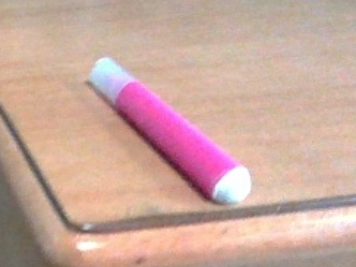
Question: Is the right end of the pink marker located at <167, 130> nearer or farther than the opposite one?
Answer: nearer

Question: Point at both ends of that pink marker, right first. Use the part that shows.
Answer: <244, 197> and <93, 67>

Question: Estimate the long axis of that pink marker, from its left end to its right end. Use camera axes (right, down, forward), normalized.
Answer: [0.48, 0.44, -0.76]

